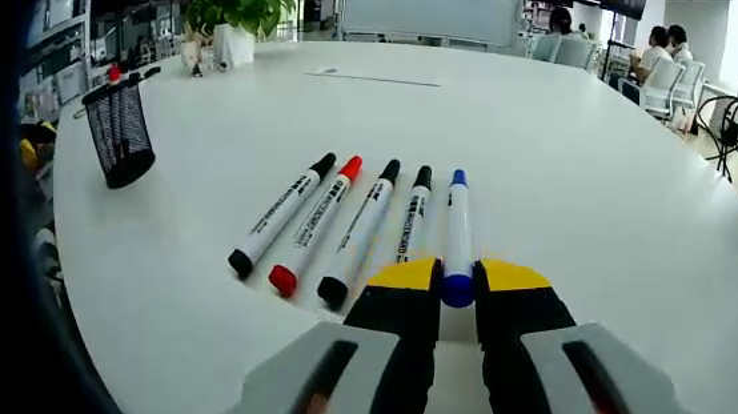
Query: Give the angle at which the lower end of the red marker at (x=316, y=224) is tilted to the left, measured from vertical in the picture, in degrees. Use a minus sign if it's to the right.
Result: 32
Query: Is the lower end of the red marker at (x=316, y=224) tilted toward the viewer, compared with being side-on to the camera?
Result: Yes
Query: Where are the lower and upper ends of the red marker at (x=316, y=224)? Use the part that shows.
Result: (x=277, y=291) and (x=359, y=157)
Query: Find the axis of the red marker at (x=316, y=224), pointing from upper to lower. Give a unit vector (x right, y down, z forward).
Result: [-0.29, 0.62, -0.73]
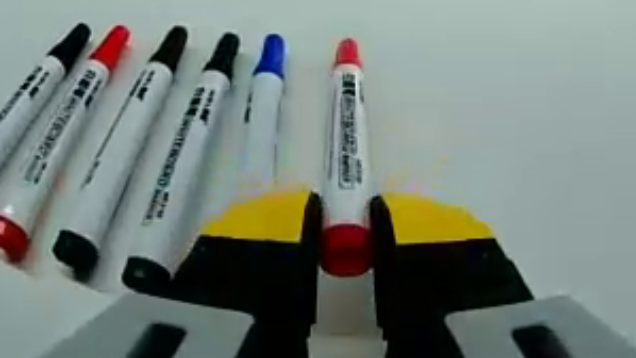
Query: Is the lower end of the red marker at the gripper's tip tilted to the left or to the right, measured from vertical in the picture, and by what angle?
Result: 0°
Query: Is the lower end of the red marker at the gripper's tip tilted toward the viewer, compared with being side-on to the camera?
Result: Yes
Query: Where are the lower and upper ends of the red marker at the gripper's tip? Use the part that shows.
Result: (x=348, y=278) and (x=347, y=39)
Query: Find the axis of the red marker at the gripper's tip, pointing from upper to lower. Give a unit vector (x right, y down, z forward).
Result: [-0.06, 0.62, -0.78]
